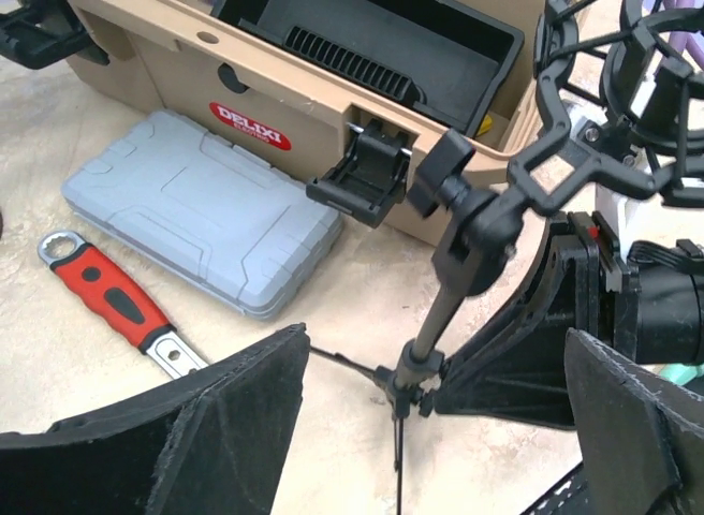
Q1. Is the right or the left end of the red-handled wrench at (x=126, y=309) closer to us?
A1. right

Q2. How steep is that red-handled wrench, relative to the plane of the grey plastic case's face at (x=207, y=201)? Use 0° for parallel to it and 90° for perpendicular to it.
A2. 1 deg

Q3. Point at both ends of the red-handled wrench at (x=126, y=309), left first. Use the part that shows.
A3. (x=49, y=234) and (x=193, y=375)

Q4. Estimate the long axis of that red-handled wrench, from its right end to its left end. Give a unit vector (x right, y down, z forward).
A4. x=-0.71, y=-0.64, z=0.28

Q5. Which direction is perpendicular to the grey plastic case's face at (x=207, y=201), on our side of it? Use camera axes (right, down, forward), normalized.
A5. x=0.01, y=-0.43, z=-0.90

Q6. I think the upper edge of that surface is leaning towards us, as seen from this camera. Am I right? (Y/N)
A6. N

